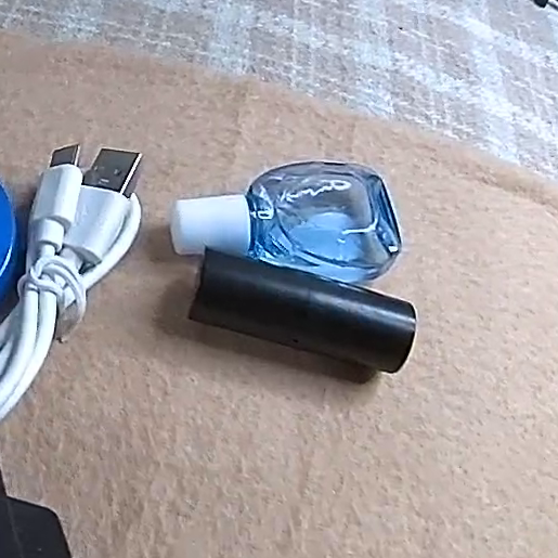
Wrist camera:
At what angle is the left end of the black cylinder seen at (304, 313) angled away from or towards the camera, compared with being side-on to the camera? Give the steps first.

Ends: left (196, 282); right (412, 344)
Axis, right to left (right, down, forward): (-0.95, -0.25, -0.17)
Result: Towards by 13 degrees.

